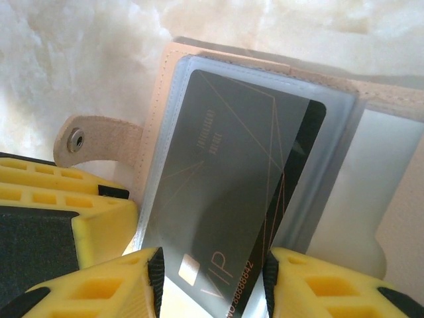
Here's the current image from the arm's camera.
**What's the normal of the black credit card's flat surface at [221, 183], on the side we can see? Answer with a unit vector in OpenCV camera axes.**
x=-0.56, y=0.00, z=-0.83

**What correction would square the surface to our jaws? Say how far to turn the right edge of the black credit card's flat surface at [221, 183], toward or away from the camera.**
turn it 34° away from the camera

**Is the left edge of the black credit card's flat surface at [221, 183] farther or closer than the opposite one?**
farther

